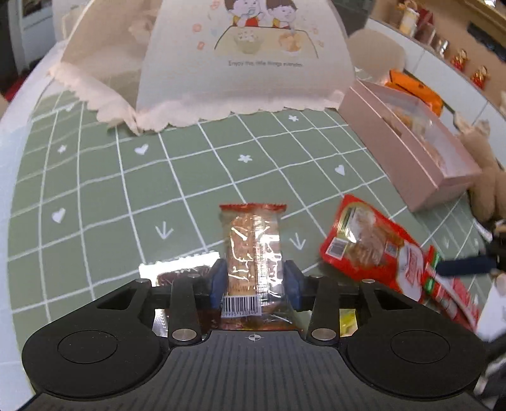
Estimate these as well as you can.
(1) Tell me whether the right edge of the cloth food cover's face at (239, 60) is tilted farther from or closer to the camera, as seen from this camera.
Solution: Farther.
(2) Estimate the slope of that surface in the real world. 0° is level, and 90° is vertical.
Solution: 55°.
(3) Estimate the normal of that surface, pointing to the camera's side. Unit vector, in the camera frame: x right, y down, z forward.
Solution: x=0.43, y=0.34, z=-0.84
